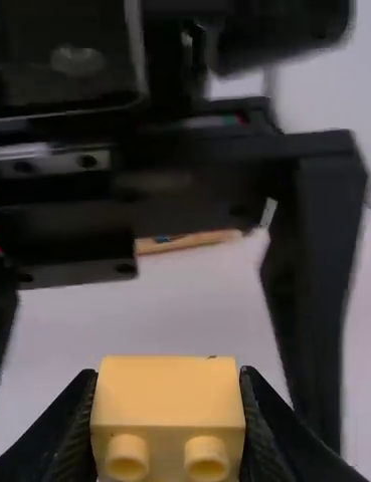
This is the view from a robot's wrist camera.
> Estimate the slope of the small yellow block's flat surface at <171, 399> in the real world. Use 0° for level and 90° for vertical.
6 degrees
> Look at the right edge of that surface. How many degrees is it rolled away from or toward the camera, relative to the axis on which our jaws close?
0 degrees
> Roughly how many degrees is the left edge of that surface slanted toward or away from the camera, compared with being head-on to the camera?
0 degrees
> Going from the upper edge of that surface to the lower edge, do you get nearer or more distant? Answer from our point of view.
Nearer
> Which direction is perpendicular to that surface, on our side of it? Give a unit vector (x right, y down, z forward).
x=0.02, y=-0.83, z=-0.55
